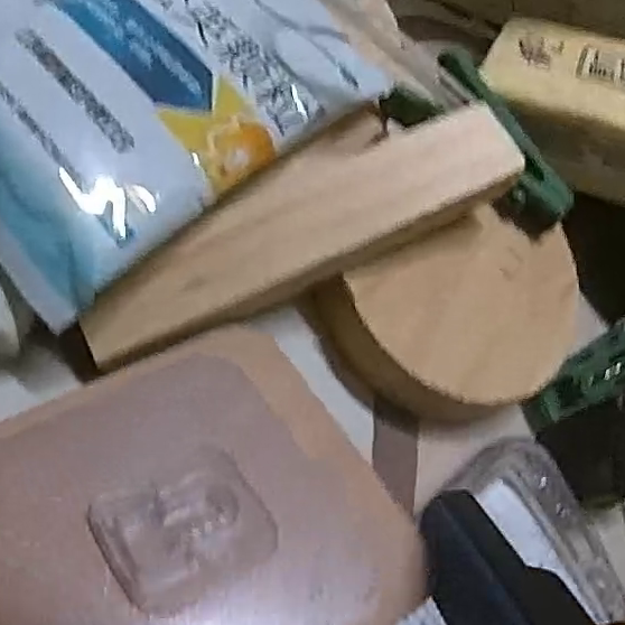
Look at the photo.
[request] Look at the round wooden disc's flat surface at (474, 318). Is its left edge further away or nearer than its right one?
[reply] Nearer
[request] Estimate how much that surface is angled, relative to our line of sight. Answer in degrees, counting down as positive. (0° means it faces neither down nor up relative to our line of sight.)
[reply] -21
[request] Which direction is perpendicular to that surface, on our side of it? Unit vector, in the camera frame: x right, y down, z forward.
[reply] (0.36, -0.31, -0.88)
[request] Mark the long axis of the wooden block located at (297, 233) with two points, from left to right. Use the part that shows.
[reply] (83, 336) and (510, 132)
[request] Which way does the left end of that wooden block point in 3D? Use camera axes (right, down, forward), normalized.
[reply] (-0.88, 0.43, -0.21)
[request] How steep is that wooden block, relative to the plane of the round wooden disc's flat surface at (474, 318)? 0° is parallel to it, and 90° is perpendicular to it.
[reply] 15 deg
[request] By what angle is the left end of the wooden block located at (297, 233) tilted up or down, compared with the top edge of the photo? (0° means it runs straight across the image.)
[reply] 25 deg down
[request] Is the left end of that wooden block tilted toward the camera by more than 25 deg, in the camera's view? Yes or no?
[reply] No
